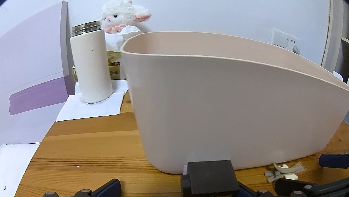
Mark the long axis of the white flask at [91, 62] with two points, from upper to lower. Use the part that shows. [86, 22] and [99, 101]
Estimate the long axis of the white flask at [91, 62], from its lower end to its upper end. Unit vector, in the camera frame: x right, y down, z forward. x=0.02, y=-0.89, z=-0.45
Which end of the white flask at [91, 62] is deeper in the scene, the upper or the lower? The lower end.
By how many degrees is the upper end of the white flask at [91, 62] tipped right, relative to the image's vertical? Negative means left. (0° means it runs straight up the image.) -9
